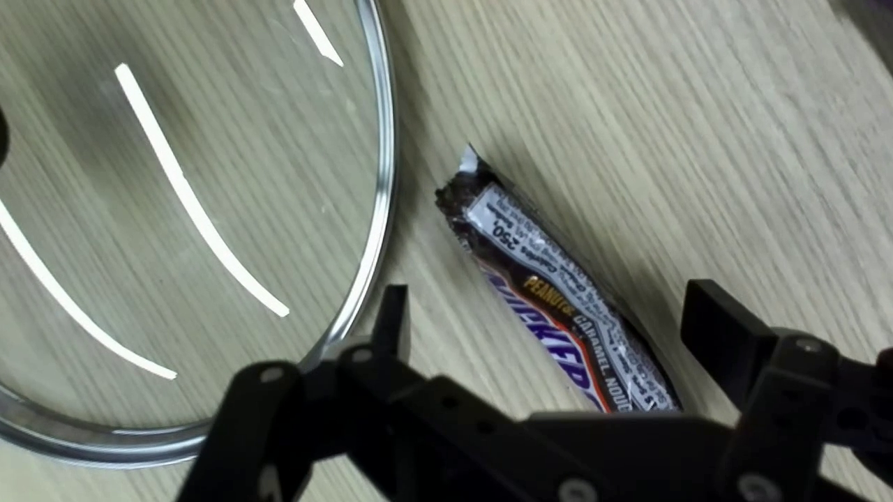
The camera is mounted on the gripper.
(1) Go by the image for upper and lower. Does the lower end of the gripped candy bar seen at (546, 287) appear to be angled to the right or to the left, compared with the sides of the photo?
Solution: To the right.
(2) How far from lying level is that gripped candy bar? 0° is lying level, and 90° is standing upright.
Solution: 2 deg.
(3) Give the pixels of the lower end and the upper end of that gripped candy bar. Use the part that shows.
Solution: (659, 423) and (445, 166)
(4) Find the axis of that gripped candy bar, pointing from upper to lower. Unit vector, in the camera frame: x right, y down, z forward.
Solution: (0.64, 0.77, 0.02)
